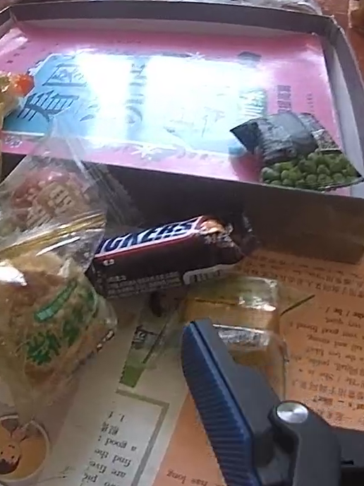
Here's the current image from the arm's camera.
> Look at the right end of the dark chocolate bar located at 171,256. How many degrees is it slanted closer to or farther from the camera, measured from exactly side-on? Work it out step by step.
Ends: right 253,238; left 88,273
Axis, left to right (right, down, forward): (0.97, -0.21, -0.10)
Result: 8° closer to the camera
